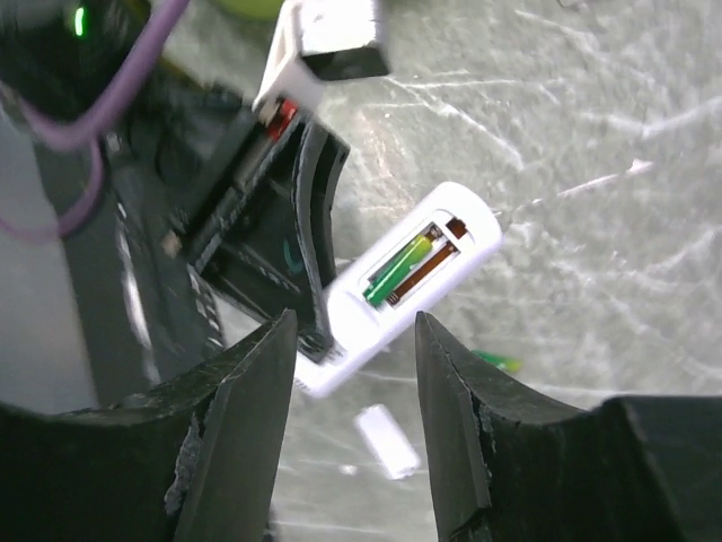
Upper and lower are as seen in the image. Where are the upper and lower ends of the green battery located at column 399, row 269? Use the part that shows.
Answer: column 431, row 236 and column 367, row 301
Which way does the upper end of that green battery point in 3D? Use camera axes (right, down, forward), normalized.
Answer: (0.68, -0.71, -0.18)
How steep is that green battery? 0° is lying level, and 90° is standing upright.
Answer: 16 deg
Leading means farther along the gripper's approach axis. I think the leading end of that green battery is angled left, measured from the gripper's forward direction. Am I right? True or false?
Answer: False
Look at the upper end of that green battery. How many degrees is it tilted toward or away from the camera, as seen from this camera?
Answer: 7 deg toward the camera
